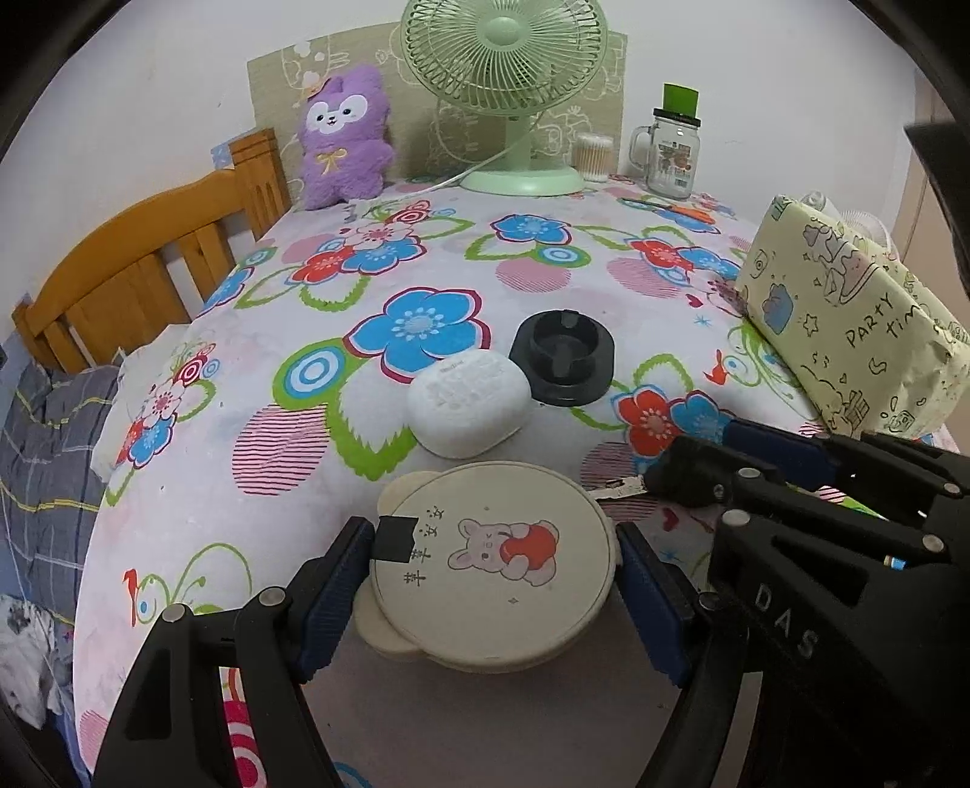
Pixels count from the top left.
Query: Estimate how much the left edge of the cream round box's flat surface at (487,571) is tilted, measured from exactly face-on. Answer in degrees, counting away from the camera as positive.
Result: 4
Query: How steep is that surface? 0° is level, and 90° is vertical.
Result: 8 deg
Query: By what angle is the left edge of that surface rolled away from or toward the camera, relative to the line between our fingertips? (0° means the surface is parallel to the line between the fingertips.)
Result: Away by 4 deg
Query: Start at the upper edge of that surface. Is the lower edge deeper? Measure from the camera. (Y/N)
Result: N
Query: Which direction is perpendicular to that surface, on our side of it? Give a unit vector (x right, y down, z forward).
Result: (-0.07, -0.79, -0.61)
